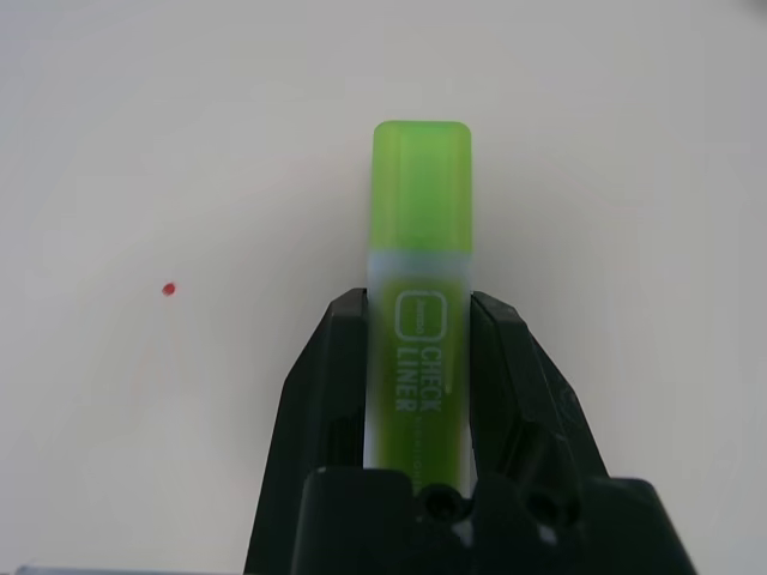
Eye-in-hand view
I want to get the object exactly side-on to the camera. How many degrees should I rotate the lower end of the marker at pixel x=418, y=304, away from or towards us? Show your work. Ends: lower x=418, y=492; upper x=418, y=121
Axis, upper to lower (right, down, forward): [-0.01, 0.99, -0.11]
Result: turn it away from us by 5 degrees
